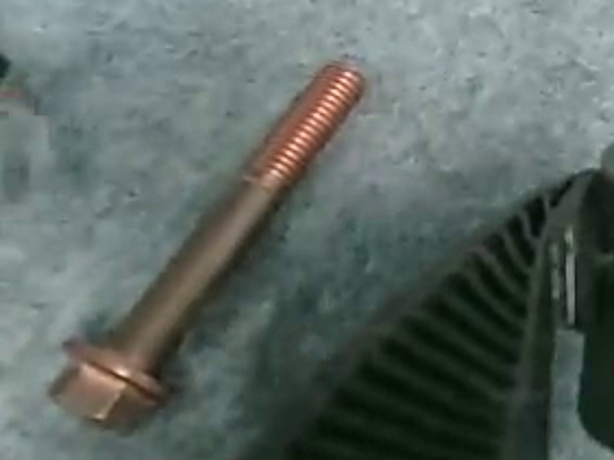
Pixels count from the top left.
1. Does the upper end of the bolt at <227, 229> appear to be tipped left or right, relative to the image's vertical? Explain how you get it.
Ends: upper <351, 65>; lower <87, 420>
Result: right
